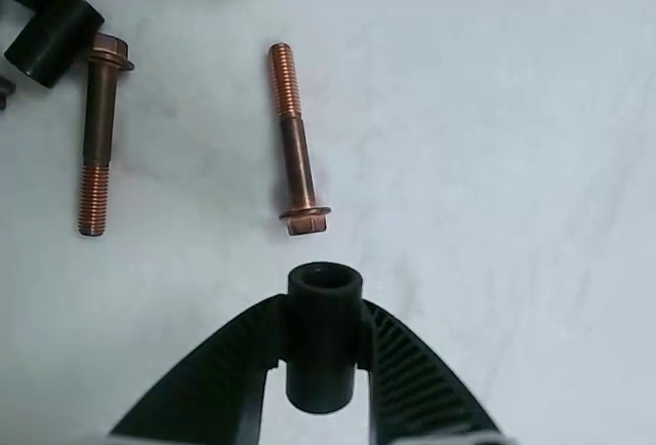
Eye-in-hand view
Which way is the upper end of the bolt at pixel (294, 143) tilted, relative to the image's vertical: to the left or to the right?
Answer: left
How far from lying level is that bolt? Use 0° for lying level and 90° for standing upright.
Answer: 5 deg
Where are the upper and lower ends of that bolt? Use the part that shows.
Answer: (278, 43) and (308, 233)
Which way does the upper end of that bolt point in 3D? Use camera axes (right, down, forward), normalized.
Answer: (-0.15, -0.99, 0.06)
